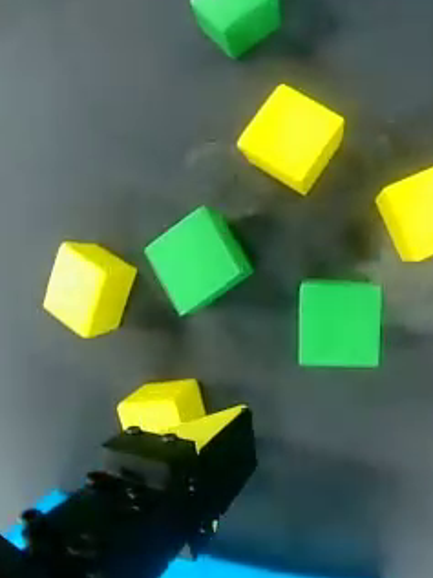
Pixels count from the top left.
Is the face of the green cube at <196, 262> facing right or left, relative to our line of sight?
Left

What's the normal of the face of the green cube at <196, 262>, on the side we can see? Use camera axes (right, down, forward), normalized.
x=-0.32, y=0.08, z=-0.94

